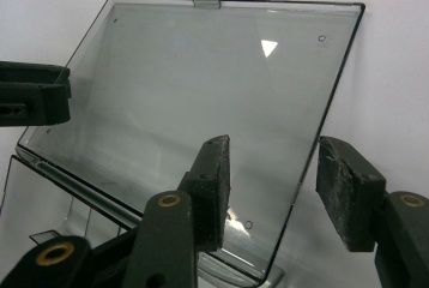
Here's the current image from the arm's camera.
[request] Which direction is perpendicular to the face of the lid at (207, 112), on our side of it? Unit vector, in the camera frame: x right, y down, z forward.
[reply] x=-0.56, y=-0.05, z=-0.83
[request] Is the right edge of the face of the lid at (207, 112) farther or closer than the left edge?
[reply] Closer.
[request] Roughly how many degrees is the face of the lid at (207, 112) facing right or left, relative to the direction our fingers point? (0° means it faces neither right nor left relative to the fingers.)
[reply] Left by 28°.
